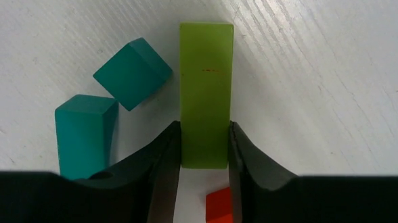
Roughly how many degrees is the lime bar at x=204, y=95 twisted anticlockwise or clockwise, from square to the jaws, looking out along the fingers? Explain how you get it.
Ends: upper x=204, y=22; lower x=205, y=168
Axis, lower to upper (right, down, forward): x=-0.02, y=-0.94, z=-0.34
Fingers: x=0.05, y=-0.80, z=0.59
Result: 0°
